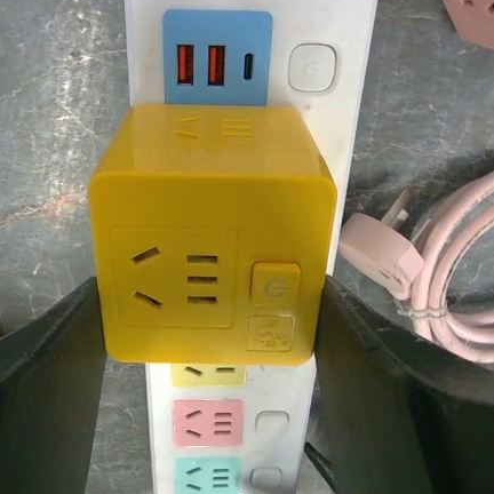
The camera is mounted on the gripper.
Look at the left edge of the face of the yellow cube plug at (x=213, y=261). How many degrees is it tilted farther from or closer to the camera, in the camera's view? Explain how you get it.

Normal (right, down, forward): (0.05, 0.52, -0.85)
Result: 0 degrees

